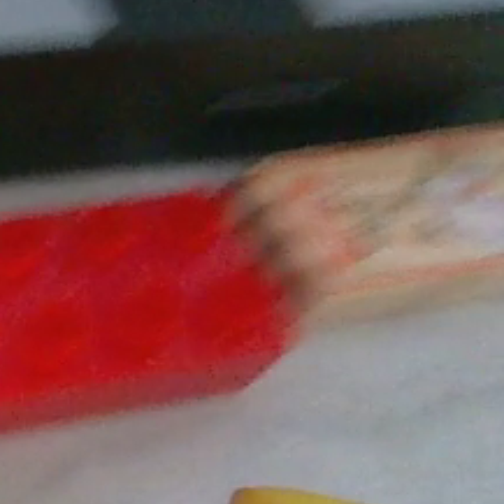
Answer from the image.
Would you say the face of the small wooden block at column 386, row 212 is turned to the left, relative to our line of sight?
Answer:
no
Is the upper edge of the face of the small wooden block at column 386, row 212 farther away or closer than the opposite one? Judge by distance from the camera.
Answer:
farther away
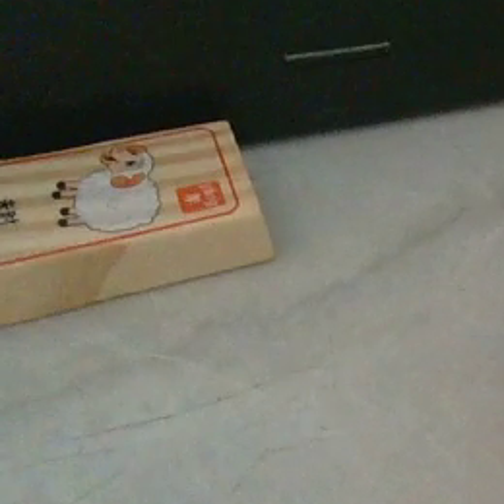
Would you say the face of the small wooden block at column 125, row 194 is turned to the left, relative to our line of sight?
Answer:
yes
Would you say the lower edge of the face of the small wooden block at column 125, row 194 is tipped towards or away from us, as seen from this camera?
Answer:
towards
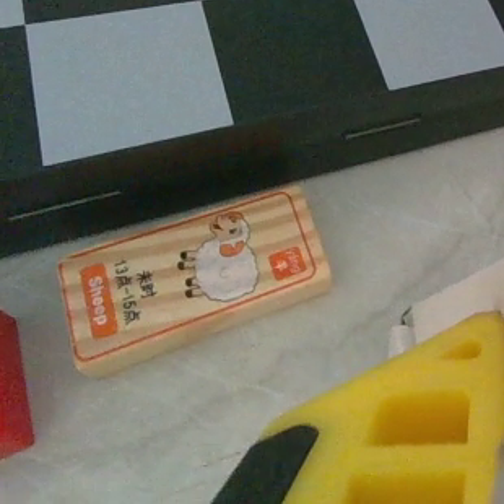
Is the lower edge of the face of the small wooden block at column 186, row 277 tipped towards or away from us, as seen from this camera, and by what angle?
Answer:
towards by 17 degrees
